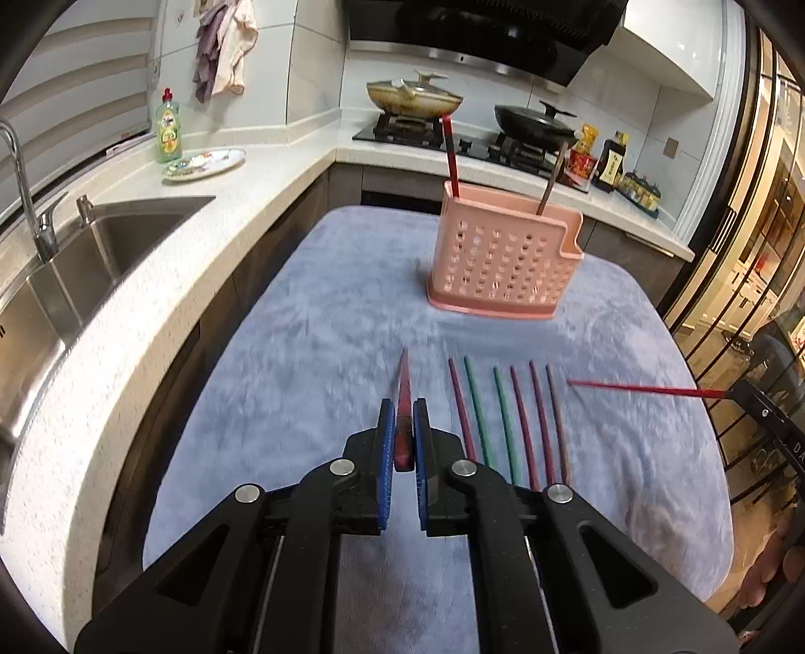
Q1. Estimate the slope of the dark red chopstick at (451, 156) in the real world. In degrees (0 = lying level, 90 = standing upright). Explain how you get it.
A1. Ends: upper (445, 116); lower (456, 198)
Axis, lower to upper (right, down, forward): (-0.20, -0.47, -0.86)
Up: (0.12, -0.70, -0.70)
Result: 65 degrees

